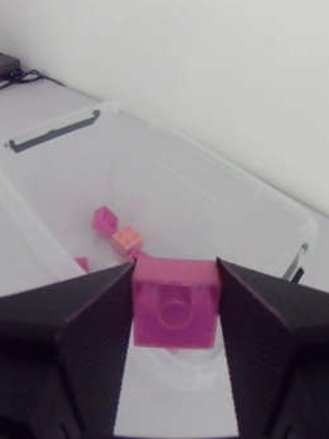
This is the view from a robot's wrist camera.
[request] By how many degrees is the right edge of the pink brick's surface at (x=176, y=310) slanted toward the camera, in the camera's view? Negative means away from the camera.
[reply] 1
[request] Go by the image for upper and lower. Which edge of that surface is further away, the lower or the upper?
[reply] Lower.
